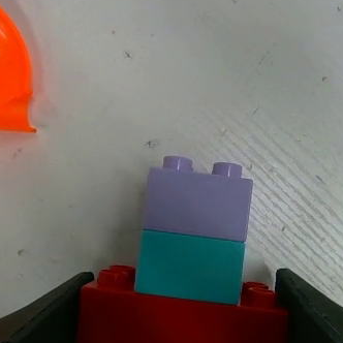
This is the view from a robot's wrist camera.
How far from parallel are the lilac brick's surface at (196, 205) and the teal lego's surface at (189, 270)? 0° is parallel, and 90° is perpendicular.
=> 1°.
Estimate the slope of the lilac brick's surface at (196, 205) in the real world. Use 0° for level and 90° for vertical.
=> 4°.
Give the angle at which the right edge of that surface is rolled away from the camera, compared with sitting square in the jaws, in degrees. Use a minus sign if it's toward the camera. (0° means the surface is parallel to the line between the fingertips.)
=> 2
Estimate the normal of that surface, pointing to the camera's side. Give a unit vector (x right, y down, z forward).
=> x=-0.05, y=-0.18, z=-0.98
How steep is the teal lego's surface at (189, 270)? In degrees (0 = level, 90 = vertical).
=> 4°.
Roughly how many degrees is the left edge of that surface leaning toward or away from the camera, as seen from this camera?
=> 1° away.
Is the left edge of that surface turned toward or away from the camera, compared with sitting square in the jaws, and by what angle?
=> 1° toward.
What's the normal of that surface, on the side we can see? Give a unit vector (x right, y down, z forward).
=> x=-0.06, y=-0.17, z=-0.98
